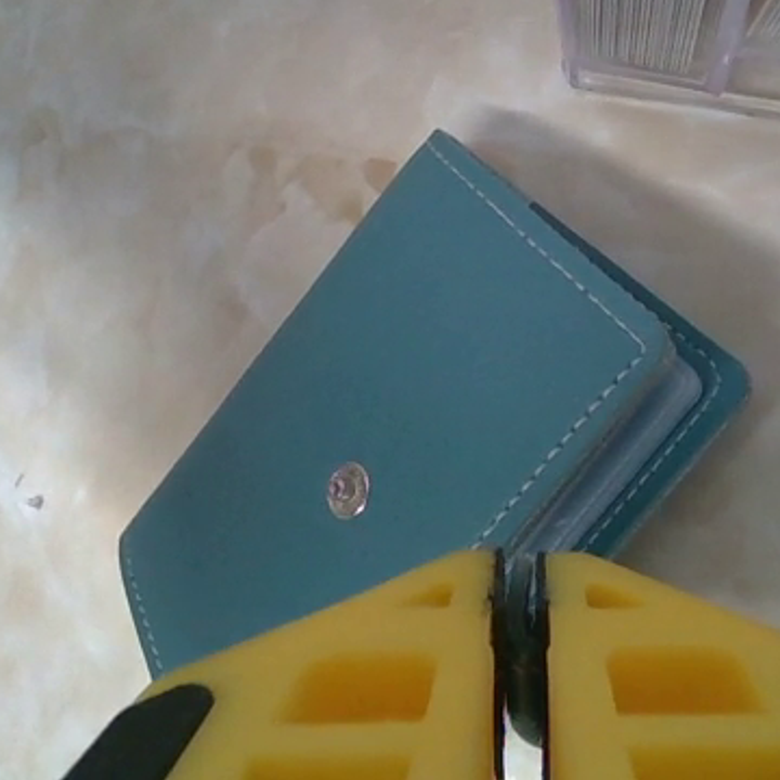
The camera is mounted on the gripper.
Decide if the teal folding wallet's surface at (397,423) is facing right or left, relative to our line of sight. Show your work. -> Normal (right, down, forward): [-0.67, -0.23, -0.71]
Result: Left.
